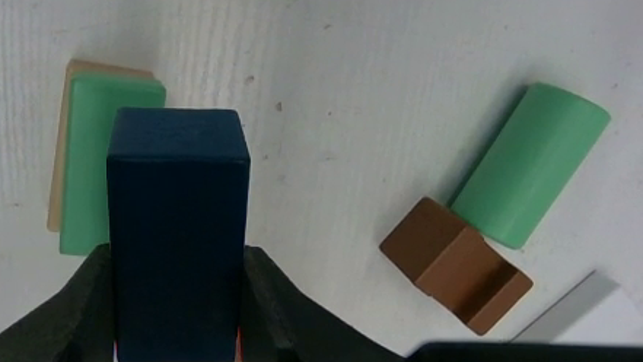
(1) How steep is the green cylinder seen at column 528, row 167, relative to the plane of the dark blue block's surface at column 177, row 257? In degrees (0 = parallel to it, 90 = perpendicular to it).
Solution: 8°
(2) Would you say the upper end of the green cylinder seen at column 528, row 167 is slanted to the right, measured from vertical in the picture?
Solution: yes
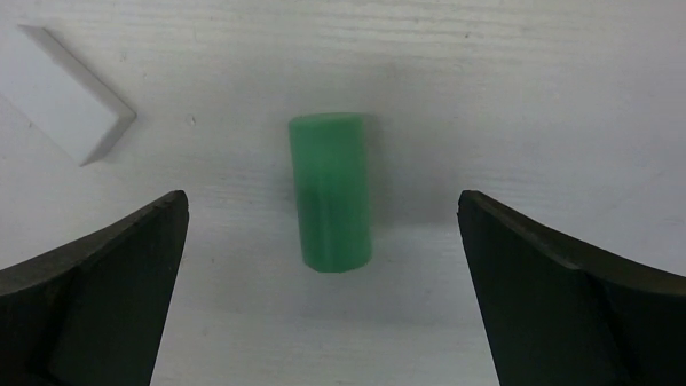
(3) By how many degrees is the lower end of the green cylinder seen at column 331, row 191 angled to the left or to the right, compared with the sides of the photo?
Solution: 5° to the right
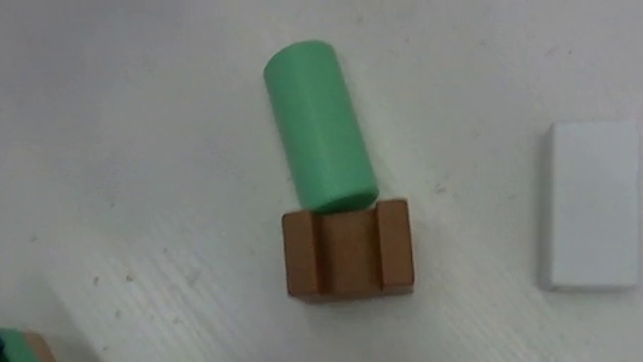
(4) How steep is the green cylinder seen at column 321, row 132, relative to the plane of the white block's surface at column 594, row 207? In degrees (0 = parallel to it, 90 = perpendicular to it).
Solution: 0°
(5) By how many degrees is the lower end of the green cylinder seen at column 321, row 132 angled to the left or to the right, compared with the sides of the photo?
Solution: 15° to the right
